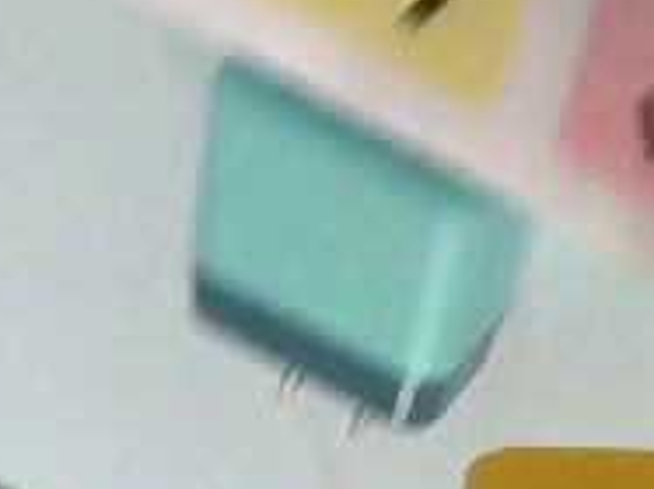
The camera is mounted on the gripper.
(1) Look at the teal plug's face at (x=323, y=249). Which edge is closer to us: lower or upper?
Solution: the upper edge
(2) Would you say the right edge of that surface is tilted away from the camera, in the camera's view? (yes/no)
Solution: no
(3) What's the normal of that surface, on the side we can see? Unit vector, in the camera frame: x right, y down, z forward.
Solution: [-0.51, 0.49, -0.71]
